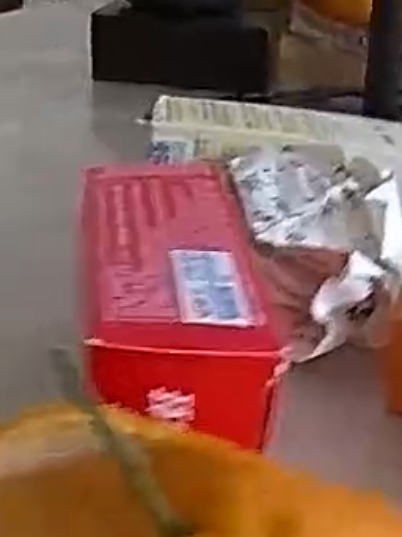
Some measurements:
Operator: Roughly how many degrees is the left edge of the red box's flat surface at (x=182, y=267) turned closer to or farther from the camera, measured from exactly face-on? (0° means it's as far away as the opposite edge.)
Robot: Closer by 5°.
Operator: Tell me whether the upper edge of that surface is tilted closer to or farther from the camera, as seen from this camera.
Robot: Farther.
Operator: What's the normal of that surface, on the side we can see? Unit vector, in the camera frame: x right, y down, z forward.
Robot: x=0.05, y=-0.91, z=-0.42
